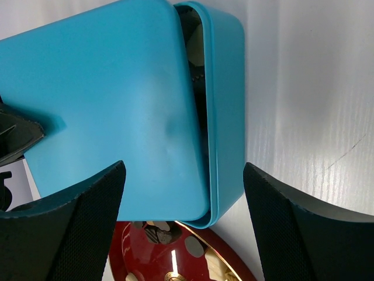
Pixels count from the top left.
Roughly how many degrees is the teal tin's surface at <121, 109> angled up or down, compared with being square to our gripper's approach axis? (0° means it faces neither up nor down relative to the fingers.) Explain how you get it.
Normal (right, down, forward): (-0.29, 0.31, -0.91)
Fingers: (0.01, -0.77, 0.64)
Result: Up by 31 deg

